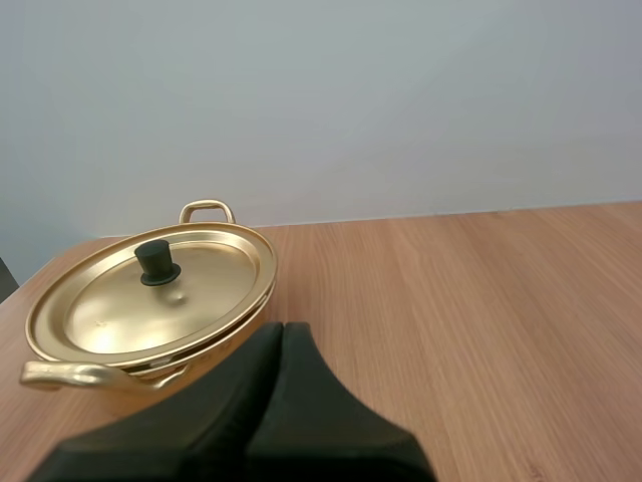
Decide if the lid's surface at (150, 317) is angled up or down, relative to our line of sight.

up

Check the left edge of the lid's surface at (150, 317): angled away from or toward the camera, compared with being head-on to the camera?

away

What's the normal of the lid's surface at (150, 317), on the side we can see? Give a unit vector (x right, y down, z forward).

[-0.09, -0.87, -0.49]

